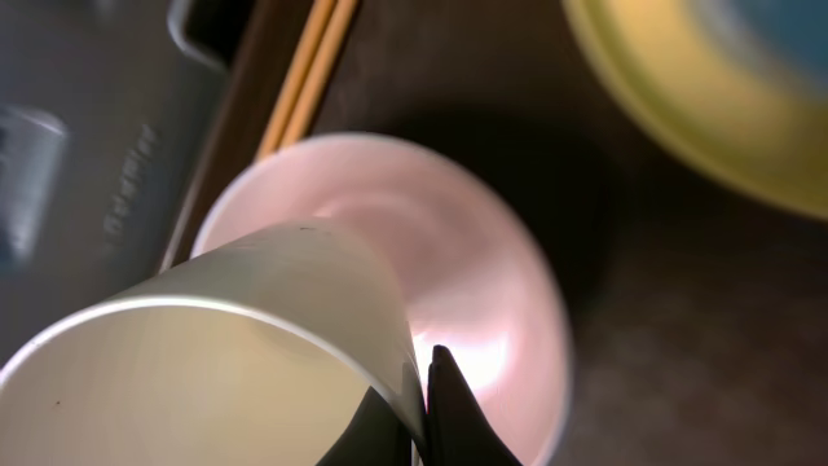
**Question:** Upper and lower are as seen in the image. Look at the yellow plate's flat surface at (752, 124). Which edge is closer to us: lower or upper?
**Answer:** lower

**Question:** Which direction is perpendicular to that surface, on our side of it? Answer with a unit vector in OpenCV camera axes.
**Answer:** (-0.07, -0.11, -0.99)

